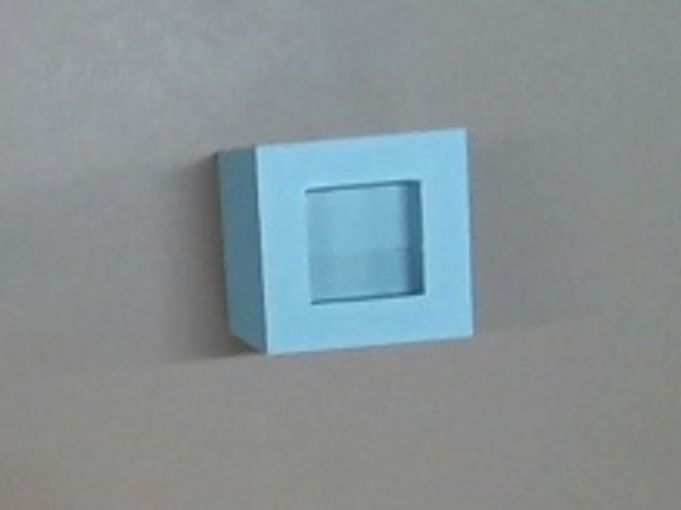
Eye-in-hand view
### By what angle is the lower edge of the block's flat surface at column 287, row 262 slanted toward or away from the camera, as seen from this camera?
3° away

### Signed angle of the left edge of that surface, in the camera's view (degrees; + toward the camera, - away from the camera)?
14

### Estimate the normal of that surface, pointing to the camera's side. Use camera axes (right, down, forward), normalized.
(0.29, 0.04, -0.96)

